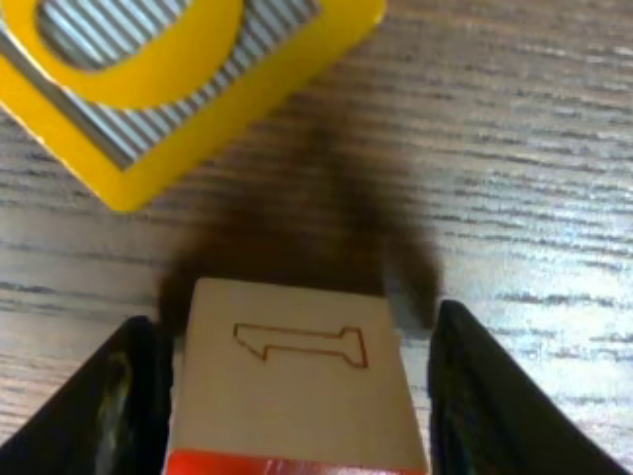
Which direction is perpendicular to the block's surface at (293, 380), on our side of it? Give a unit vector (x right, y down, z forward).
x=0.17, y=-0.80, z=-0.57
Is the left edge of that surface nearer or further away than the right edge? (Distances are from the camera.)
nearer
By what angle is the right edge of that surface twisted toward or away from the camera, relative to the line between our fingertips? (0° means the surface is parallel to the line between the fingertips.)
away by 8°
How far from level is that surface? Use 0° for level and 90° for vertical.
88°
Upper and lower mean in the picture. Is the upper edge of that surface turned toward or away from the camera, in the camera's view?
away
